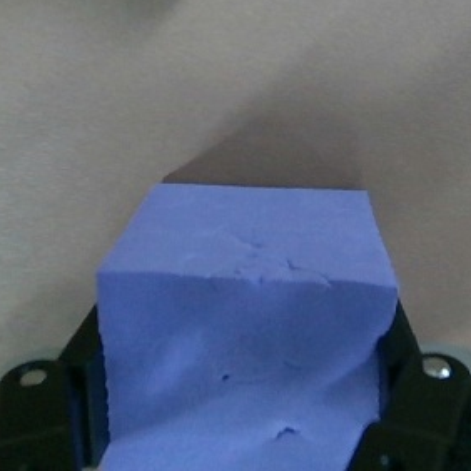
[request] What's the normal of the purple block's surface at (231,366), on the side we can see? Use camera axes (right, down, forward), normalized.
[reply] [-0.09, 0.34, -0.94]
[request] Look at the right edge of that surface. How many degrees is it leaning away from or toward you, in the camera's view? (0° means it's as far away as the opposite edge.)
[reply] 6° toward me
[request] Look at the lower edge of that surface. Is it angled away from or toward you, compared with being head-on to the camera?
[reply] away from me
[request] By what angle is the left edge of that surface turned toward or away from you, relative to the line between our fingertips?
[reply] 1° away from me
